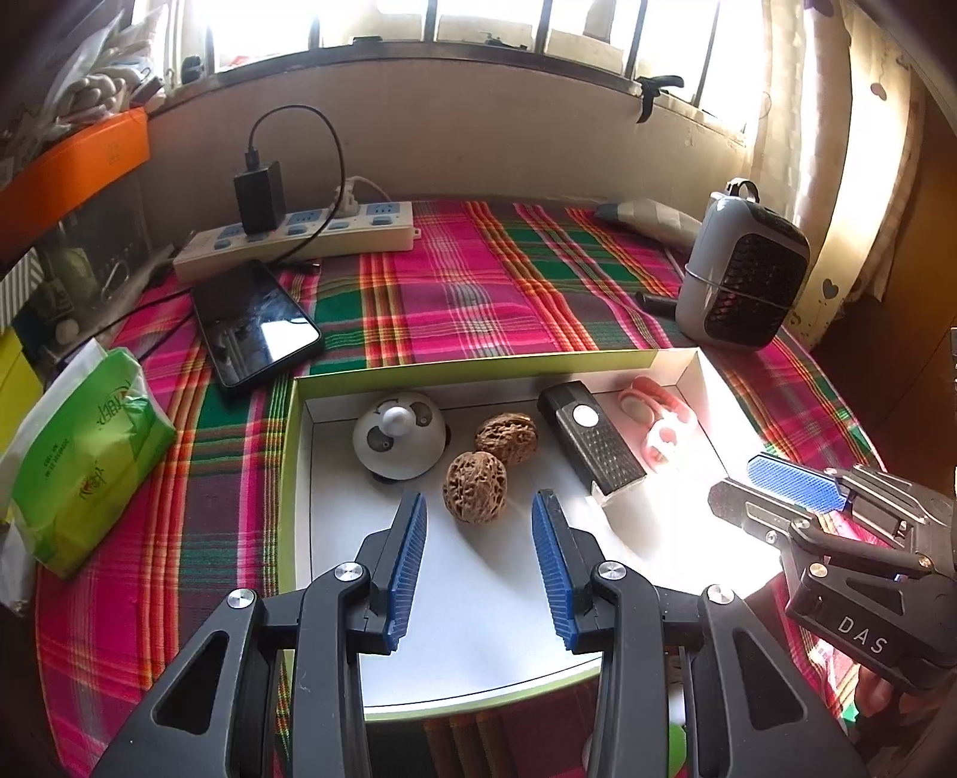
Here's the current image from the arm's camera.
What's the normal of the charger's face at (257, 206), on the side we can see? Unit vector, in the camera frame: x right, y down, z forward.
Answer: [0.23, 0.75, -0.62]
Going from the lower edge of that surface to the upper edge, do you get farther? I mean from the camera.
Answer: No
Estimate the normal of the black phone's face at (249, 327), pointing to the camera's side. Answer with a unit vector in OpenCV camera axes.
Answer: [0.11, -0.66, -0.75]
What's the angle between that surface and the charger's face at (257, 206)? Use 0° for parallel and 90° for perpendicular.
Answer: 90 degrees
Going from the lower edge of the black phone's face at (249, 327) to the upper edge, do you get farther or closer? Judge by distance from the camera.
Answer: Farther
